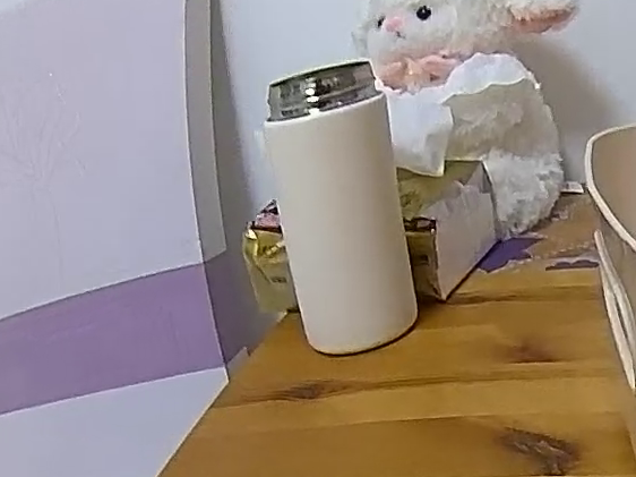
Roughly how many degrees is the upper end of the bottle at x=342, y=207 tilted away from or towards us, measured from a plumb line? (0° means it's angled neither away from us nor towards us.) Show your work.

Ends: upper x=317, y=68; lower x=374, y=347
Axis, lower to upper (right, down, forward): [-0.25, -0.92, -0.28]
Up: [-0.23, -0.93, -0.27]
Result: 1° towards us

